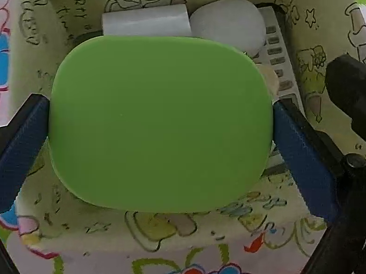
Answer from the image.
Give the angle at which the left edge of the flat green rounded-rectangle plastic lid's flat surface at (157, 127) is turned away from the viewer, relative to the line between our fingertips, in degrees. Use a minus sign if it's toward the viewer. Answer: 1
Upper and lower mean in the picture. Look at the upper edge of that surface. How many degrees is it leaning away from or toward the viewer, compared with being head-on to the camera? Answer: Toward by 5°
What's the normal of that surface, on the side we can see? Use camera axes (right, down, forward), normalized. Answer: [0.07, 0.12, -0.99]
